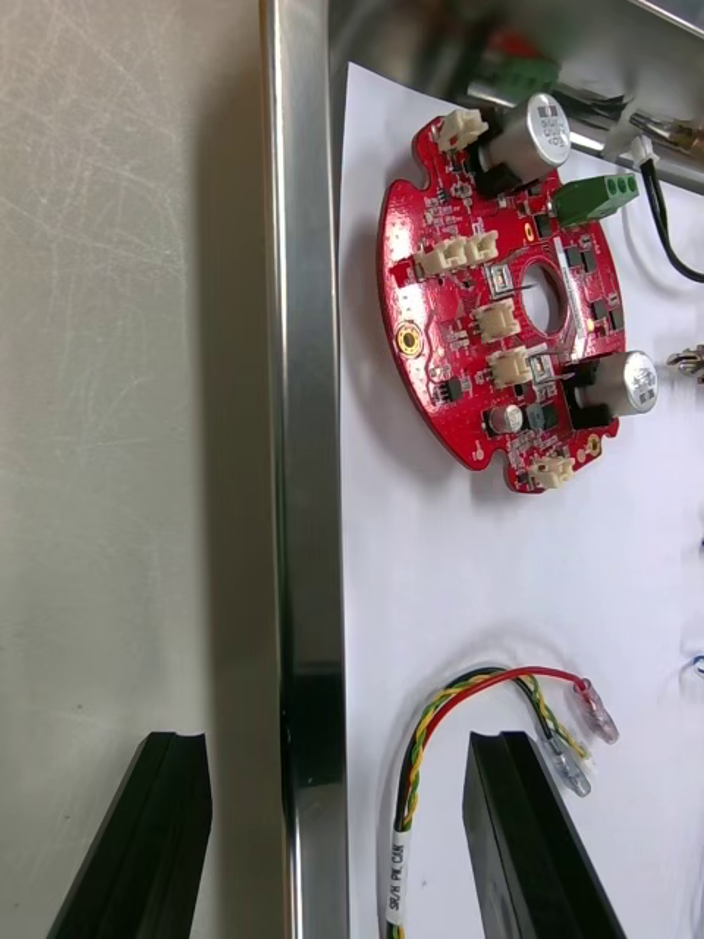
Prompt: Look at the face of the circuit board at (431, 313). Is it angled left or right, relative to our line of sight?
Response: Right.

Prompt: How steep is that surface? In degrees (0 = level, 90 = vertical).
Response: 2°.

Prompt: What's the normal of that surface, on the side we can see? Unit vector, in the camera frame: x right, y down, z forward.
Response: [0.49, 0.00, -0.87]

